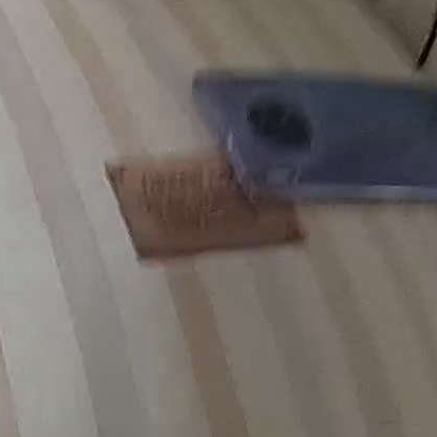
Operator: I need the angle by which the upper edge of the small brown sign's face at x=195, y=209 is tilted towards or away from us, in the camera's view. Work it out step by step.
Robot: Normal (right, down, forward): x=0.21, y=-0.59, z=-0.78
Result: away by 37°
